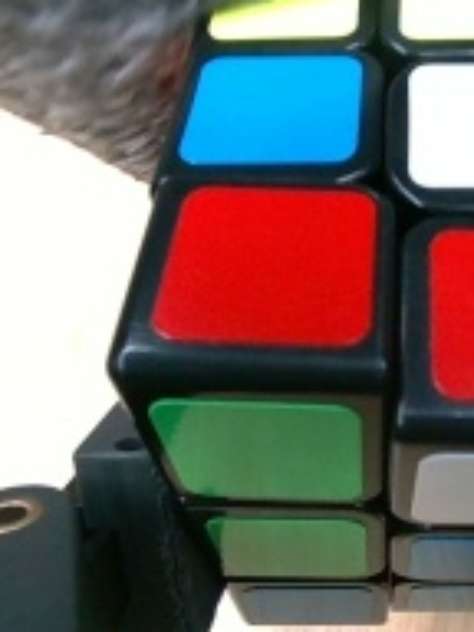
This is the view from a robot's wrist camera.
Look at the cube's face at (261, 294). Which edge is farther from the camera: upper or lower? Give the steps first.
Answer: Normal (right, down, forward): [-0.16, -0.58, -0.80]
Result: The upper edge
